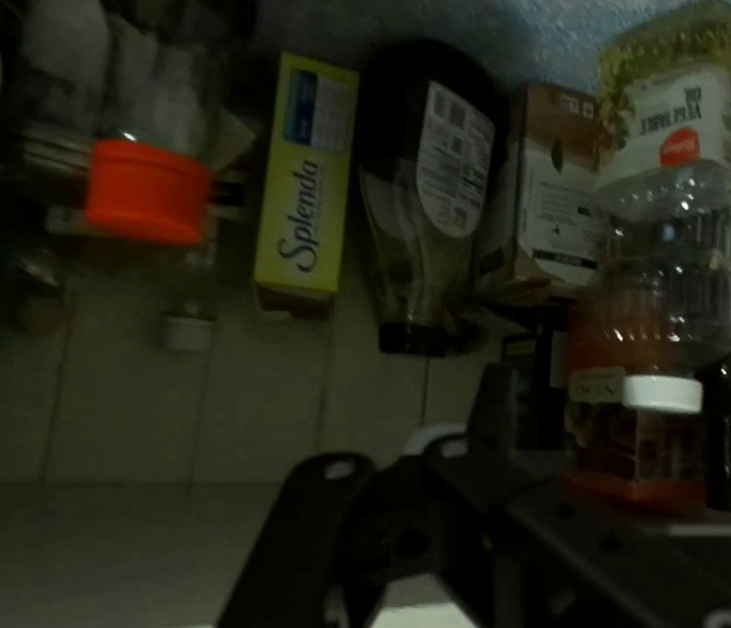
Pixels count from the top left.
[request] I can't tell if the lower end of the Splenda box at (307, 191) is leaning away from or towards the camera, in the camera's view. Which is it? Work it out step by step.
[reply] Ends: lower (293, 316); upper (322, 61)
Axis, upper to lower (right, down, forward): (-0.10, 0.99, -0.11)
Result: towards
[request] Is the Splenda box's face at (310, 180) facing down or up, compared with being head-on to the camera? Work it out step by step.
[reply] Normal (right, down, forward): (0.19, -0.10, -0.98)
Result: up
